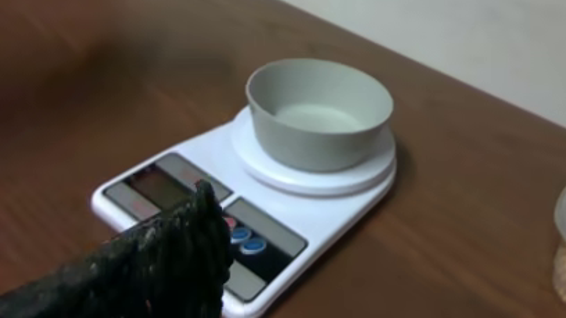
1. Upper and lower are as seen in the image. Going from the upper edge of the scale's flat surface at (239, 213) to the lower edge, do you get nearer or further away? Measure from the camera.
nearer
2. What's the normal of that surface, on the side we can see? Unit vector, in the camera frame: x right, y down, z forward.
(0.01, -0.74, -0.67)
